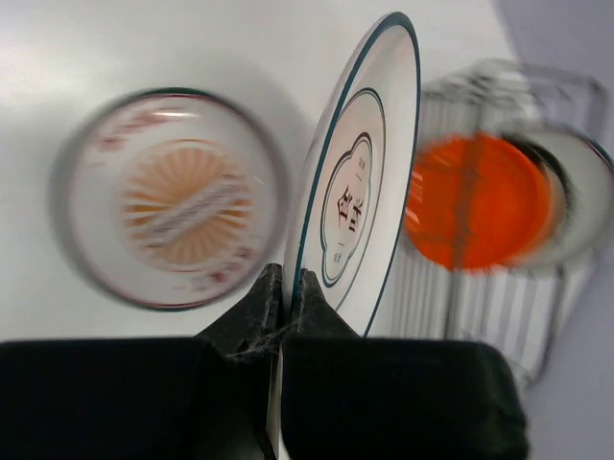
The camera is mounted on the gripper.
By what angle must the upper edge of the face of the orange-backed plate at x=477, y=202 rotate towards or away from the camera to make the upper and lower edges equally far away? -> turn it 9° away from the camera
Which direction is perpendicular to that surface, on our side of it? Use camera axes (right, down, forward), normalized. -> (-0.52, 0.21, -0.83)
